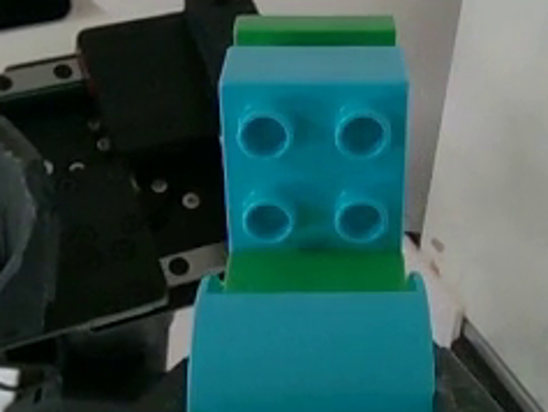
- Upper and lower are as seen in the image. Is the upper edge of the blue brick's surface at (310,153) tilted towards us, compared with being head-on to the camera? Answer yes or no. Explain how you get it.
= Normal (right, down, forward): [-0.07, 0.25, -0.97]
Result: Yes
